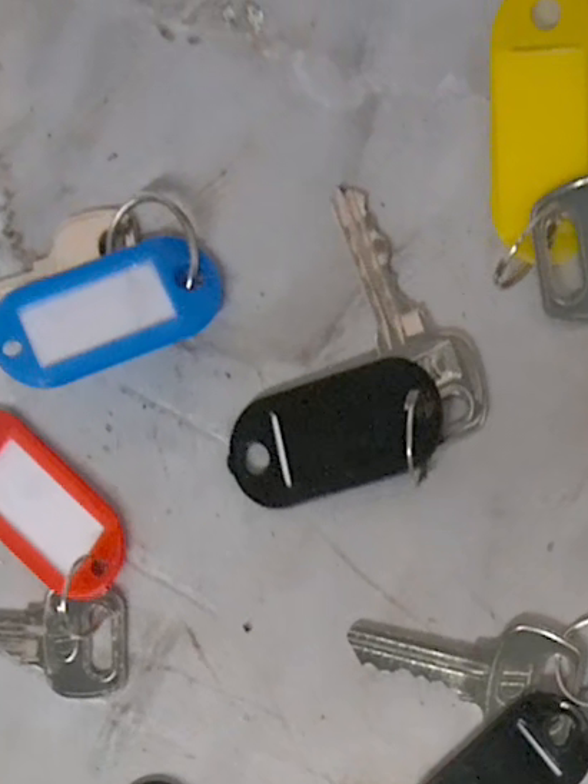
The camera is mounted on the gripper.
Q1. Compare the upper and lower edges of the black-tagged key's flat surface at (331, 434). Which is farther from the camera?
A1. The upper edge

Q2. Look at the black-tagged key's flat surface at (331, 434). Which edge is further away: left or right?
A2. The left edge

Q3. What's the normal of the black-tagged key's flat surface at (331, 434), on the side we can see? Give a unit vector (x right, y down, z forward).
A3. [-0.42, -0.22, -0.88]

